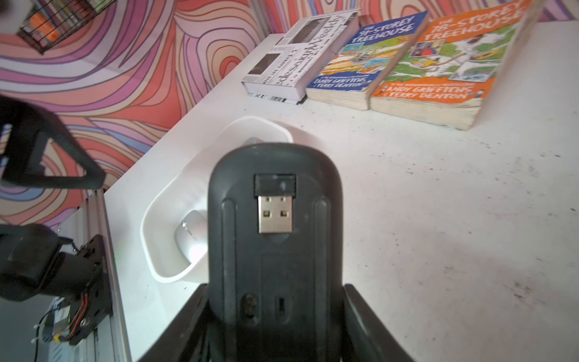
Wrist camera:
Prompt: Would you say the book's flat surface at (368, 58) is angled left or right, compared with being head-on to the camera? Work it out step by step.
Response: Normal (right, down, forward): (-0.42, -0.59, -0.69)
Result: left

